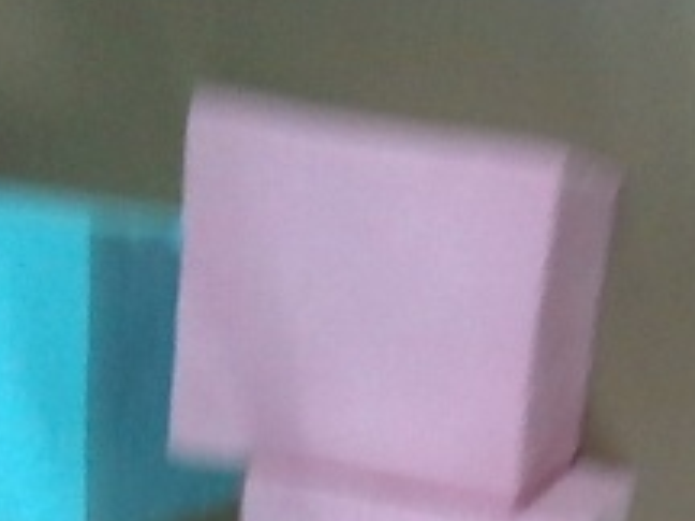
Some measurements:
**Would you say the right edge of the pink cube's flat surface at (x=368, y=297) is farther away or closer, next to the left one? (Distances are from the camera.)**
Closer.

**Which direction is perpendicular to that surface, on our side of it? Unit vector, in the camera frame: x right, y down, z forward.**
x=-0.35, y=0.01, z=-0.94

